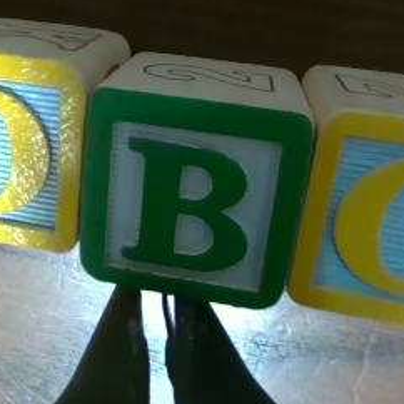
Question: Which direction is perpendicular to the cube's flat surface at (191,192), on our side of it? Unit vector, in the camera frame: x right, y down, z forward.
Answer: [-0.06, 0.40, -0.91]

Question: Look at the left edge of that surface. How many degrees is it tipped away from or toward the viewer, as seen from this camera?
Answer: away by 5°

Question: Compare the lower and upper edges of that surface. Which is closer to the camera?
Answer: upper

